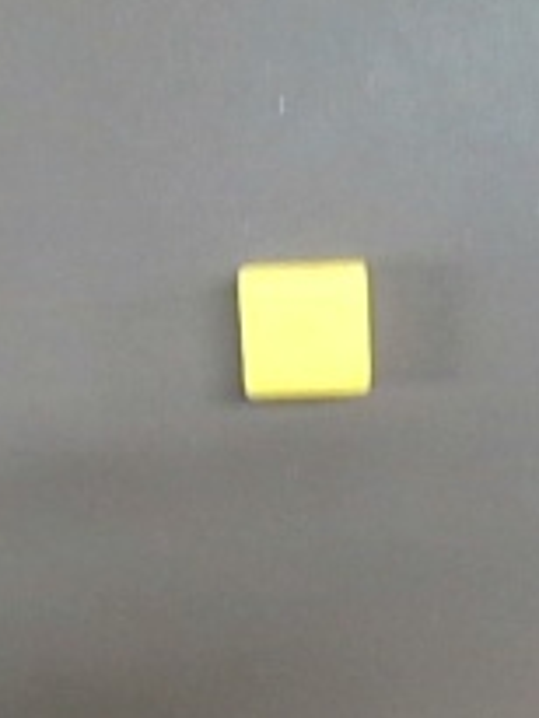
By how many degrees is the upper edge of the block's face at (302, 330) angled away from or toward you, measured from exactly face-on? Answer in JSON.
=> {"direction": "toward", "degrees": 7}
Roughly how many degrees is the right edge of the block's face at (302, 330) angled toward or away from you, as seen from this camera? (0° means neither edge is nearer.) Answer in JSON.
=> {"direction": "toward", "degrees": 3}
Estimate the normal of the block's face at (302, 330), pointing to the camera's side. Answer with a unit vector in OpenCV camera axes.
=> x=-0.07, y=0.13, z=-0.99
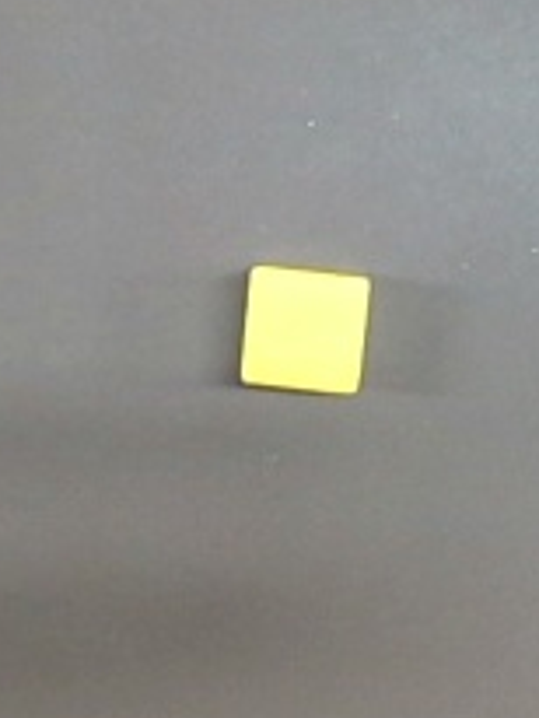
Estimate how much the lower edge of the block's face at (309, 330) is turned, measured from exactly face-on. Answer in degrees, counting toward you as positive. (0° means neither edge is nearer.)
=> -6
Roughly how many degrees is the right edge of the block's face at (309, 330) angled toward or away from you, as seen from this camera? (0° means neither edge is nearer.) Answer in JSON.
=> {"direction": "toward", "degrees": 2}
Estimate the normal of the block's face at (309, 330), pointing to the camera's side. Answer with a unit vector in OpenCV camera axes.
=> x=-0.06, y=0.13, z=-0.99
